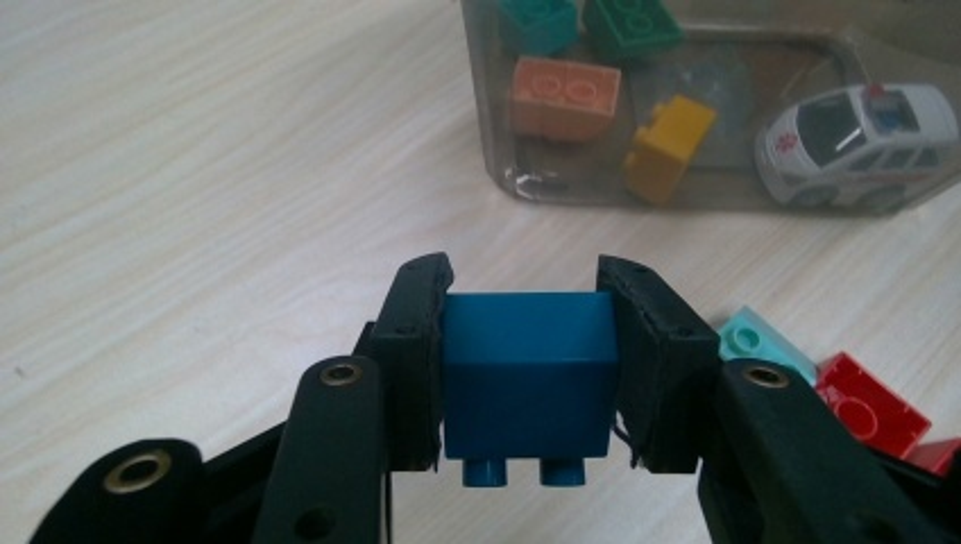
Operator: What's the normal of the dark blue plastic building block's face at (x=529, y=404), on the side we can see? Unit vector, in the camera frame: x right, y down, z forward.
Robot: x=0.01, y=0.34, z=-0.94
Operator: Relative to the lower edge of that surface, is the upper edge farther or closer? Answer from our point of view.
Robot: Closer.
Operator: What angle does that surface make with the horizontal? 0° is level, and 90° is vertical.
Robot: 47°.
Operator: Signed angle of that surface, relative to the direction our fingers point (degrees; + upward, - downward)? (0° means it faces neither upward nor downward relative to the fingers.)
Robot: -2
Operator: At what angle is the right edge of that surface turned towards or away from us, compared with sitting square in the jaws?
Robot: 0°.
